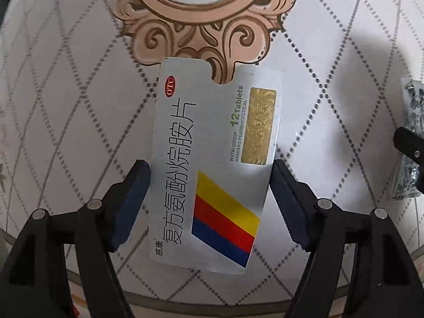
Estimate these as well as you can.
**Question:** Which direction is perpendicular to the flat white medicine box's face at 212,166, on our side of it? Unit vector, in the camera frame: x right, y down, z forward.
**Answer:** (-0.09, 0.24, -0.97)

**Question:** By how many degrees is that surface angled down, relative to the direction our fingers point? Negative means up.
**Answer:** -16

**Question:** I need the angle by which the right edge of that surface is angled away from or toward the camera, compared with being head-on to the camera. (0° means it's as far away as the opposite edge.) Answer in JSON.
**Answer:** {"direction": "toward", "degrees": 5}

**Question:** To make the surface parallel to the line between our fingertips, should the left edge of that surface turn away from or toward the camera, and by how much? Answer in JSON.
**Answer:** {"turn": "toward", "degrees": 7}

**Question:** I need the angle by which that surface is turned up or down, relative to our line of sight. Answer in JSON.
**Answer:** {"direction": "down", "degrees": 16}

